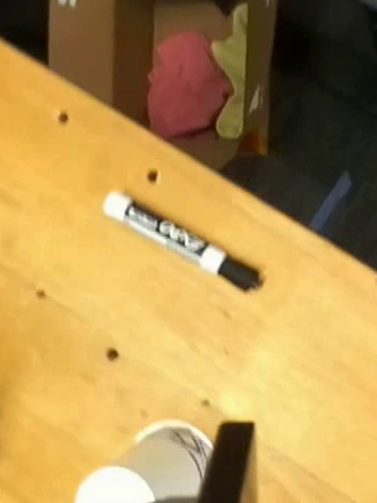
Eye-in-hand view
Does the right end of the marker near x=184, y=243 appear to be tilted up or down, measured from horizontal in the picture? Down
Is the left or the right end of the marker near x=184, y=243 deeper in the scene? The left end
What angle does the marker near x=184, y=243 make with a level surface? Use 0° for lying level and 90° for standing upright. 1 deg
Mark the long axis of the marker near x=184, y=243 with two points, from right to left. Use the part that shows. x=260, y=284 and x=105, y=199
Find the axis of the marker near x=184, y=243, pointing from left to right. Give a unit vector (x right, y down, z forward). (0.83, 0.46, -0.31)
